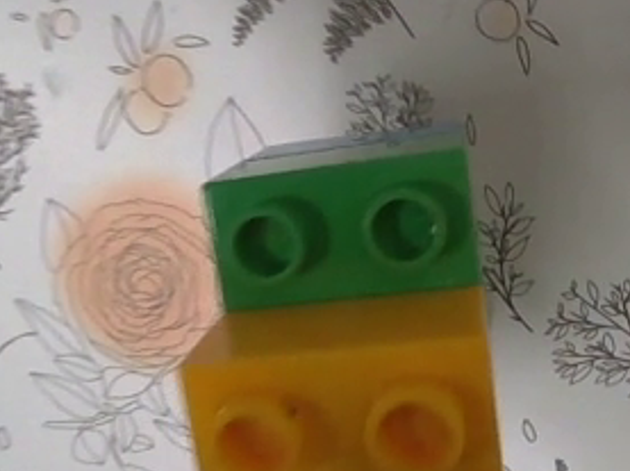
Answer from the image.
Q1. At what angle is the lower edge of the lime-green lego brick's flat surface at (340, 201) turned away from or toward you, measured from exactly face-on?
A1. 5° away

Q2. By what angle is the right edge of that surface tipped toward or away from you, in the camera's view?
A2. 5° toward

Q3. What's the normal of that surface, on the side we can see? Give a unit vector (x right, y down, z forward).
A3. [-0.12, 0.13, -0.98]

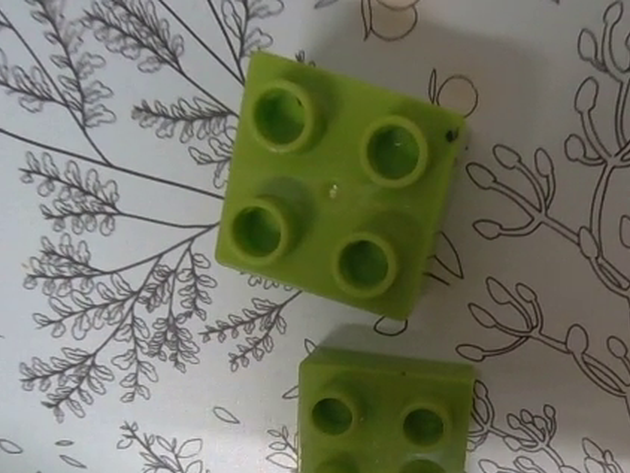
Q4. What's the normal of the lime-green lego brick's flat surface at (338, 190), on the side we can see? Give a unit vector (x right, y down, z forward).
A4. [-0.25, 0.07, -0.97]

